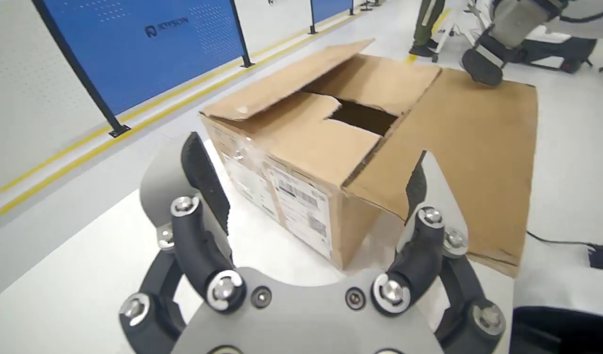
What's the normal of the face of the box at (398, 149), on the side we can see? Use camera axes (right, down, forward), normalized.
x=-0.09, y=-0.63, z=-0.77
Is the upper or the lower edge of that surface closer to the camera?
lower
